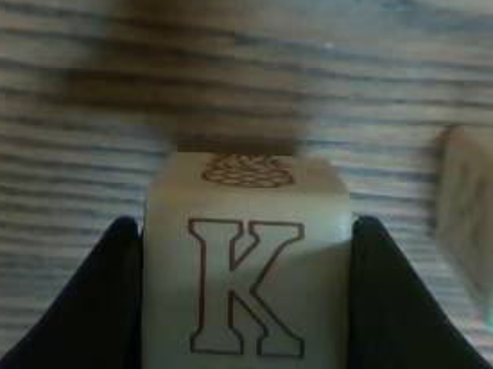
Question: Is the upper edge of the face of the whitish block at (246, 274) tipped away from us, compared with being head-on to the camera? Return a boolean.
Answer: false

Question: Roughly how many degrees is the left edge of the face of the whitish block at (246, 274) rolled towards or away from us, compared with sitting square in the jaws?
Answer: 1° towards

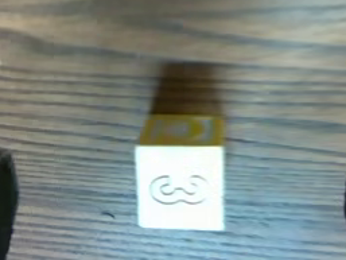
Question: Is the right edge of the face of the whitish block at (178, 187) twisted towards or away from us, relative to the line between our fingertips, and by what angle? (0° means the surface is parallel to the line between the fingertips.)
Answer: 5° towards

